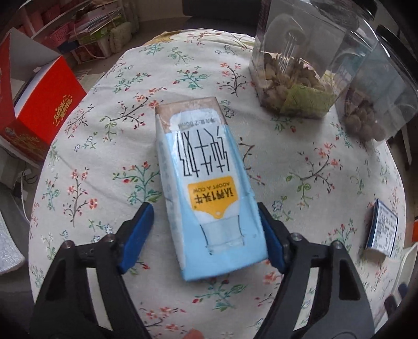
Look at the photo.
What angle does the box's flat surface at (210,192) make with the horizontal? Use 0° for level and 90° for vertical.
5 degrees
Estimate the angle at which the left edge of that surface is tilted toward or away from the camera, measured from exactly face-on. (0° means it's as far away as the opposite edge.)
toward by 7 degrees
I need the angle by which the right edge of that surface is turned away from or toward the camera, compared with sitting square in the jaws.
away by 3 degrees
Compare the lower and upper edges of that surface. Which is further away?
upper
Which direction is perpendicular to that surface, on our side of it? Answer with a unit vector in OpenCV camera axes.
x=0.11, y=-0.32, z=-0.94
